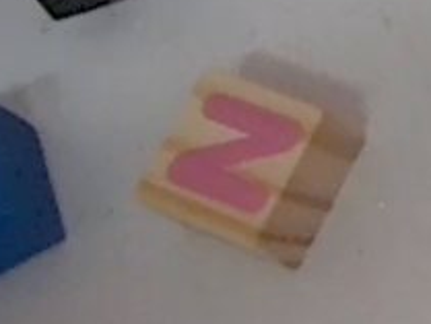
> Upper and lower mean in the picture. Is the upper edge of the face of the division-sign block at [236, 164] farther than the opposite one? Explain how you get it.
Normal (right, down, forward): (-0.59, -0.39, -0.70)
Result: Yes.
